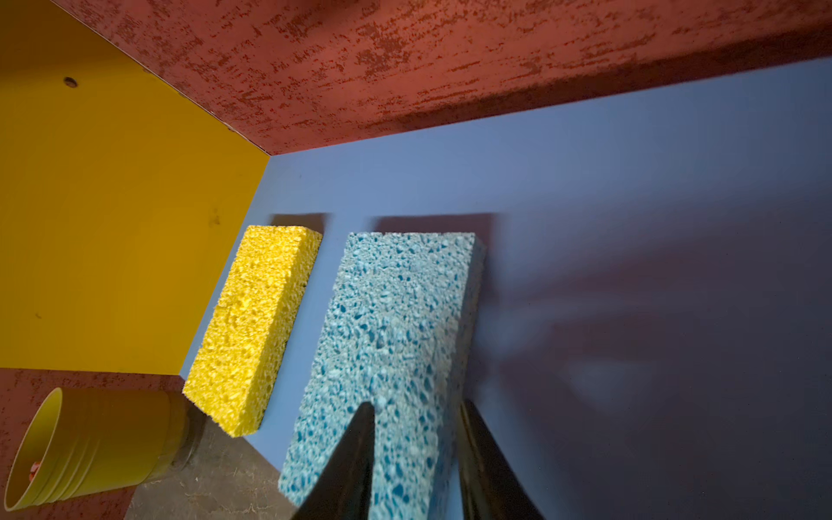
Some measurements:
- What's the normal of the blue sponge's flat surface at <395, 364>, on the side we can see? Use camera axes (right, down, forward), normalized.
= (-0.51, -0.33, -0.80)
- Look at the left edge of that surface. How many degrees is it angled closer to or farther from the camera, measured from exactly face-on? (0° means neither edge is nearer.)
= farther by 34°
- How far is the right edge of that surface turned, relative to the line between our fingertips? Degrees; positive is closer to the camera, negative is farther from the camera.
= 32
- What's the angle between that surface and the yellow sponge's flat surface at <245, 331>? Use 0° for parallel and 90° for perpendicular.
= 1°
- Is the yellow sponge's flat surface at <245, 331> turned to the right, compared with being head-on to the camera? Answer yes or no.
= no
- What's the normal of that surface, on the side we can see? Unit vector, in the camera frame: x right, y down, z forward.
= (-0.50, -0.32, -0.80)
